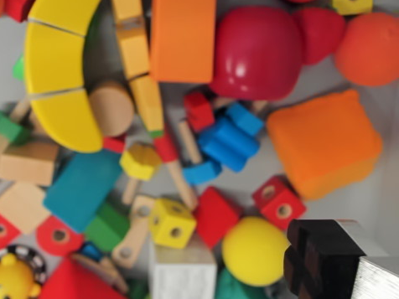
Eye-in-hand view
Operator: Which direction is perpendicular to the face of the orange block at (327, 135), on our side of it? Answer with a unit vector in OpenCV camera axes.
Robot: x=0.02, y=-0.23, z=-0.97
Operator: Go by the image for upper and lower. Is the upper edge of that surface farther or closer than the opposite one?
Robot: farther
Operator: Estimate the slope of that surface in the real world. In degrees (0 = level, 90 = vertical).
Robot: 36°
